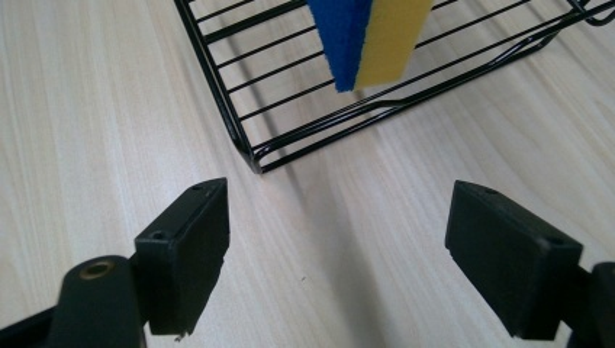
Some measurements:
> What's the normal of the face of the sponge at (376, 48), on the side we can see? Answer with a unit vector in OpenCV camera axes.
[0.17, 0.93, -0.31]
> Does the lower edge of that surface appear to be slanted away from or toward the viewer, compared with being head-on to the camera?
away
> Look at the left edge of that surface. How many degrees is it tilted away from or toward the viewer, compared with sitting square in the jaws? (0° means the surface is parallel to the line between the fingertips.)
10 degrees toward
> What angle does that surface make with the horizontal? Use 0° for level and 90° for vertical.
90 degrees
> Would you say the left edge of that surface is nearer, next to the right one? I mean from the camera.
yes
